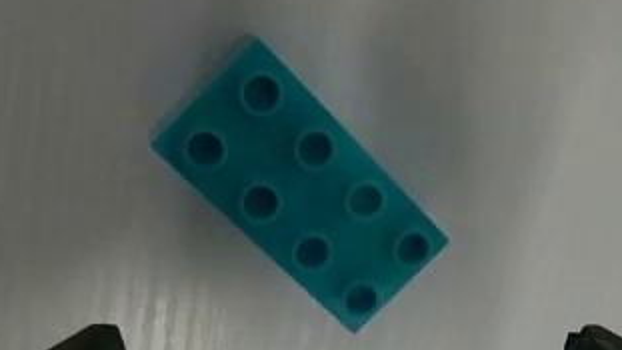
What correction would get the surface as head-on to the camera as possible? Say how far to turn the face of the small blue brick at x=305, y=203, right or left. turn it left by 9°
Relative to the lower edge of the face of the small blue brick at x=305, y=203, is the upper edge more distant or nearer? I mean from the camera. nearer
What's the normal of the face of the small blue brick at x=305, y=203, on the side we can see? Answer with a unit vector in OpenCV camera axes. [0.16, 0.16, -0.97]
